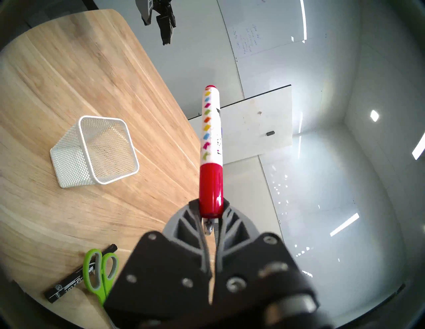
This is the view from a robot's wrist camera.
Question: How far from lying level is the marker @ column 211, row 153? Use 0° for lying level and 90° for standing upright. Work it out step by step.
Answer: Ends: upper column 211, row 85; lower column 211, row 218
Axis, lower to upper (right, down, forward): (0.00, -0.85, 0.52)
Up: (0.94, -0.27, -0.22)
Result: 6 degrees.

